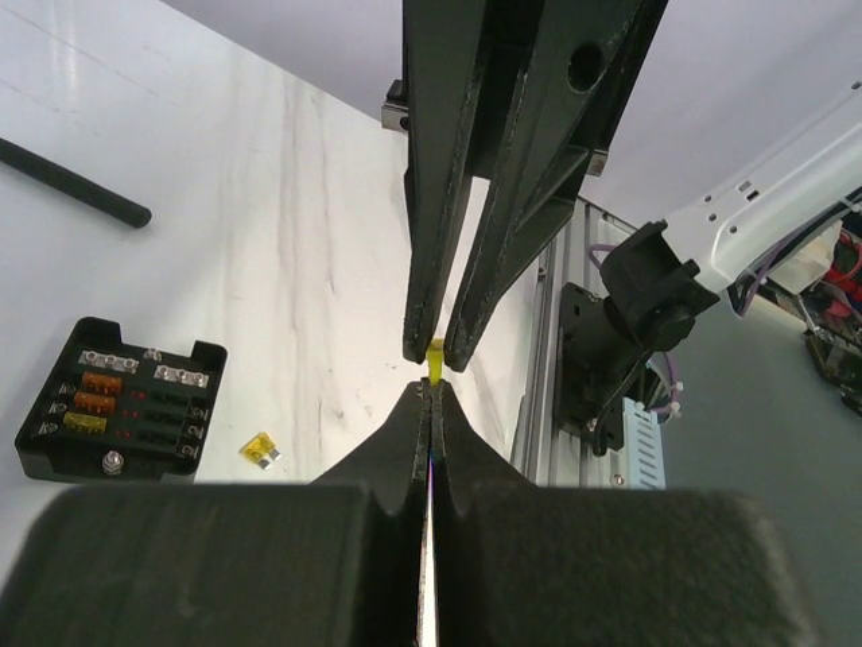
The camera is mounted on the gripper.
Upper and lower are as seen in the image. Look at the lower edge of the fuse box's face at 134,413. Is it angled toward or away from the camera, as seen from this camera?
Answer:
Toward
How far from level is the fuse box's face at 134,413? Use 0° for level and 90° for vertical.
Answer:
1 deg
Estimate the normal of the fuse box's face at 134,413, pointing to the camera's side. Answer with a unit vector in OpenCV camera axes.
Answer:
[0.42, -0.60, -0.68]
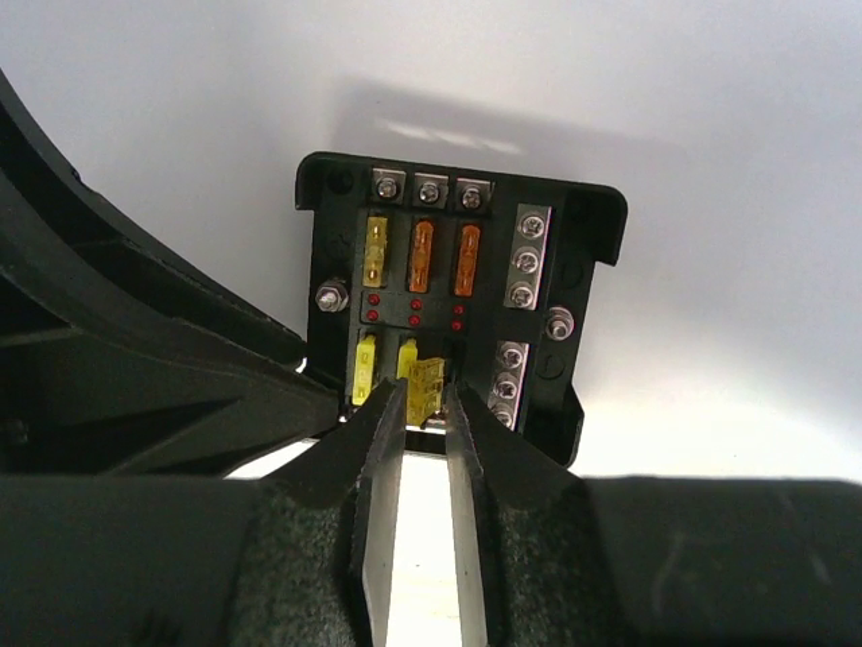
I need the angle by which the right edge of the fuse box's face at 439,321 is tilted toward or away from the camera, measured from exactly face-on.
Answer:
Toward by 5 deg
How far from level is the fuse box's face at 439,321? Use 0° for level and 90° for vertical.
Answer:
3 deg
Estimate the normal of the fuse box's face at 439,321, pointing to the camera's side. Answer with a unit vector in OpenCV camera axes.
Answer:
[-0.10, 0.23, -0.97]
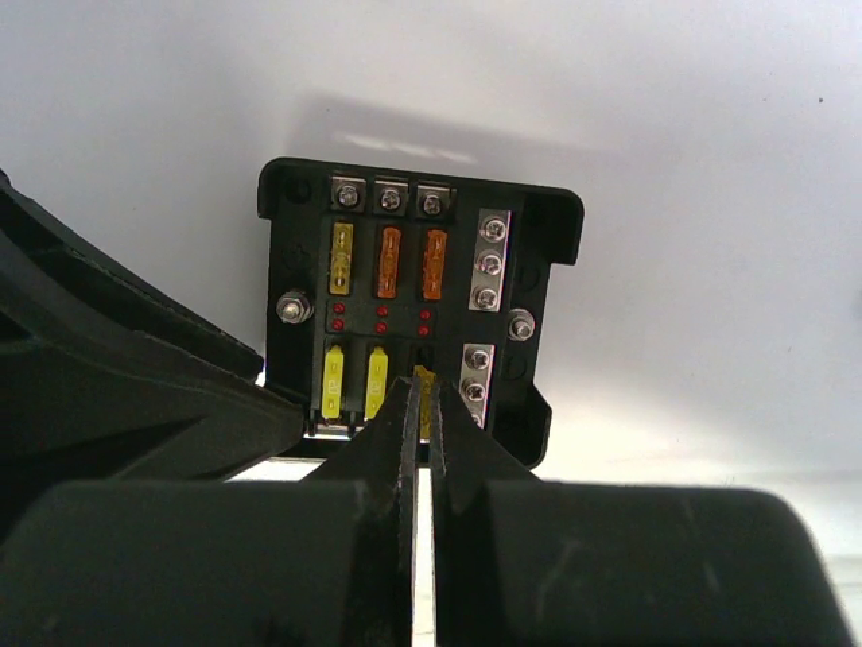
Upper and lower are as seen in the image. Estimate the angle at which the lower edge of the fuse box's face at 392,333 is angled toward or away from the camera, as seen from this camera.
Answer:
Away by 13 deg
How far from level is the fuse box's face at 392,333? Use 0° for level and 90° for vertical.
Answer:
4 deg
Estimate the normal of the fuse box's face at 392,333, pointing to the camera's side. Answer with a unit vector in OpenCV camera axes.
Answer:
[0.04, 0.21, -0.98]
